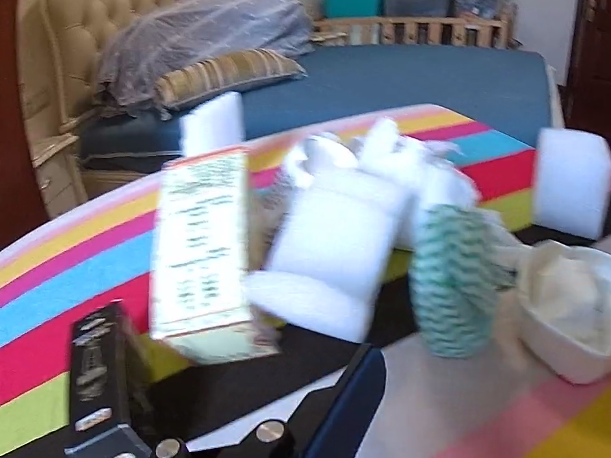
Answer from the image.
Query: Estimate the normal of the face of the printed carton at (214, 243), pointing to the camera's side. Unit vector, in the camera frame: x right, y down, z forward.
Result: x=-0.17, y=-0.52, z=-0.84
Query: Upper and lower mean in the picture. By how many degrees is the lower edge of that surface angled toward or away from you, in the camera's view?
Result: Toward by 32°
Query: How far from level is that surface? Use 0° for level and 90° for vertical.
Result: 26°
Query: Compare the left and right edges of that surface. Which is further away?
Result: Left
